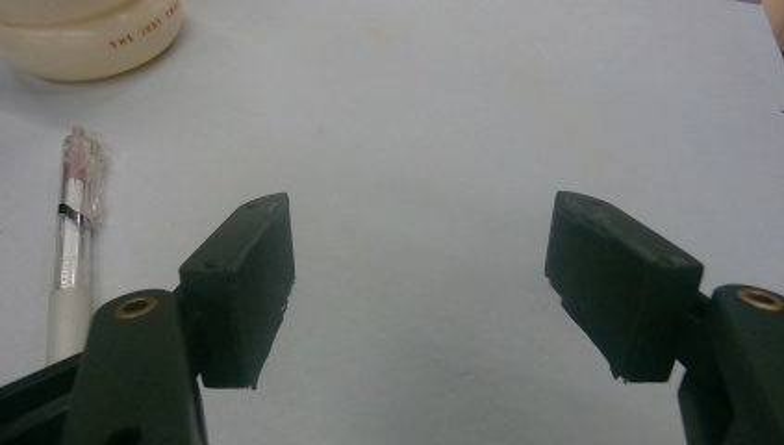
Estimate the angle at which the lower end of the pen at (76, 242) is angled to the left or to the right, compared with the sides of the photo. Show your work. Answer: Ends: lower (64, 360); upper (88, 130)
Result: left by 6°
